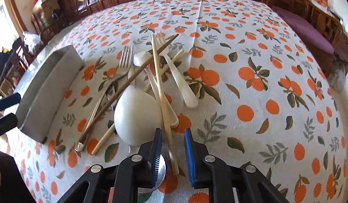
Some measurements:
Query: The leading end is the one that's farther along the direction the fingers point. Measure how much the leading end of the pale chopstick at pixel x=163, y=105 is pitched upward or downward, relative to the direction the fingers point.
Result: up by 47°
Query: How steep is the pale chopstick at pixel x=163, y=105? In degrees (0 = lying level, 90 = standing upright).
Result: 7°
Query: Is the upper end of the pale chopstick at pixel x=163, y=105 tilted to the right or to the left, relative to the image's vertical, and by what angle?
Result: left by 10°
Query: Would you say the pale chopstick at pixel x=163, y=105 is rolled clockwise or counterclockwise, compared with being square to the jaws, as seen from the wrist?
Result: CCW
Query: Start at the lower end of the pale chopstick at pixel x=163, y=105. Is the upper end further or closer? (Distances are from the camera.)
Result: further
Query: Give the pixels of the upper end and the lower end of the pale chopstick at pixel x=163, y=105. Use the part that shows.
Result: x=152, y=34 and x=176, y=175
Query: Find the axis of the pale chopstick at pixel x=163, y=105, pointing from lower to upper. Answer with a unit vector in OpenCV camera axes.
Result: x=-0.19, y=-0.87, z=0.46
